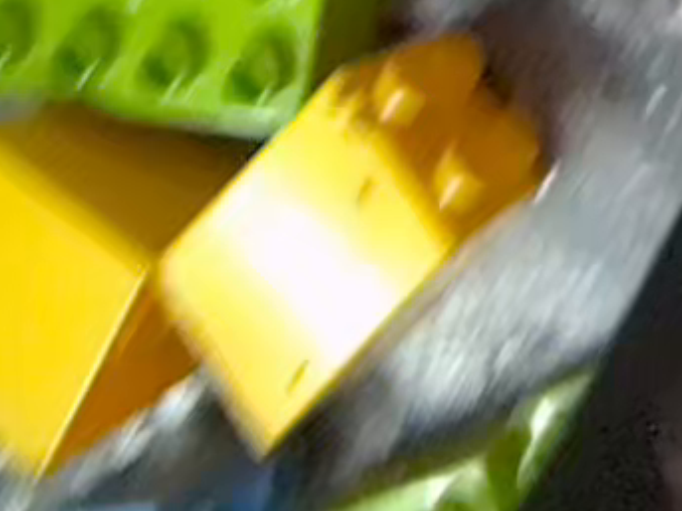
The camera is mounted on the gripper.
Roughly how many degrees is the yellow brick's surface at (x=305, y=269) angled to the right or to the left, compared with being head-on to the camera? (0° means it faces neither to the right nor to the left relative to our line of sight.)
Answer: 33° left
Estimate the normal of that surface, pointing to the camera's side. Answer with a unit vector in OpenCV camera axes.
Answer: x=-0.51, y=0.27, z=-0.82
